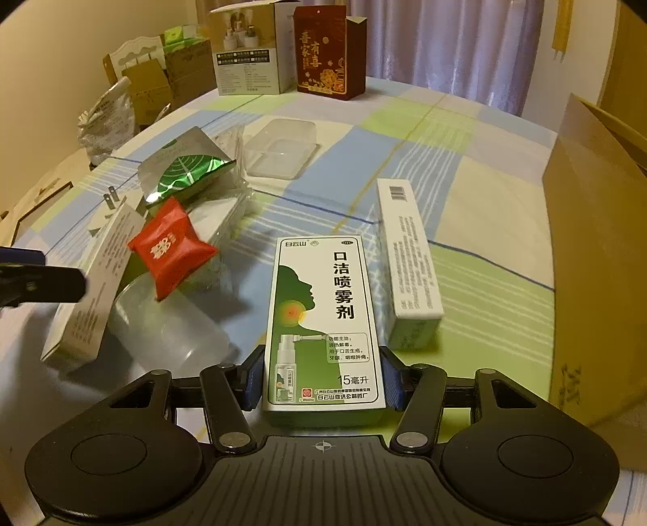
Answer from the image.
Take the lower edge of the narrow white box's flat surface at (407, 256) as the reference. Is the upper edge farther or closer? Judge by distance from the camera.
Farther.

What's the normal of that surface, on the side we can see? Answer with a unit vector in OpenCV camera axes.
x=-0.07, y=-0.67, z=-0.74

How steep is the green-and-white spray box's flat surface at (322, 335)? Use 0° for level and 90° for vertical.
1 degree.

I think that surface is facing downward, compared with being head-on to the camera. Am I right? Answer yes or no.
No.

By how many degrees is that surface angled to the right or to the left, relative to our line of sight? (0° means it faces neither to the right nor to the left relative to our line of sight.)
To the left by 2 degrees.

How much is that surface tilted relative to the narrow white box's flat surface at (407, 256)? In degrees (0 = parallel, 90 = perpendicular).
3 degrees.

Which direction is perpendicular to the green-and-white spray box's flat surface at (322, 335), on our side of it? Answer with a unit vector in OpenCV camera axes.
x=-0.02, y=-0.67, z=-0.74

